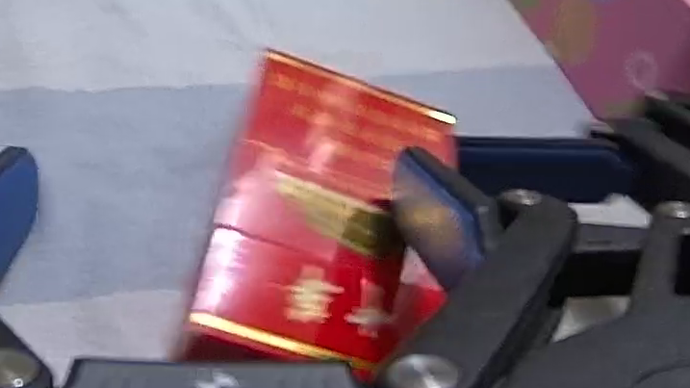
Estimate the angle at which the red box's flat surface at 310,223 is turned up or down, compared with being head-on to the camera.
36 degrees up

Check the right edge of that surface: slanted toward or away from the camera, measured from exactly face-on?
away from the camera

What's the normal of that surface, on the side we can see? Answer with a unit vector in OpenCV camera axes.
(0.31, -0.59, -0.74)

